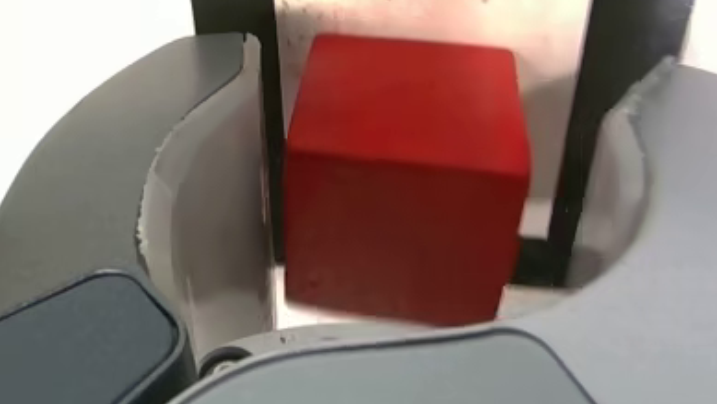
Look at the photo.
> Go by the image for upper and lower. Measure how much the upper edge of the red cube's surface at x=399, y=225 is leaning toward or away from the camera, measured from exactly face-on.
Toward the camera by 38 degrees.
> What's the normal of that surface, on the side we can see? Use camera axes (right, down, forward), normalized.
(-0.13, 0.59, -0.80)
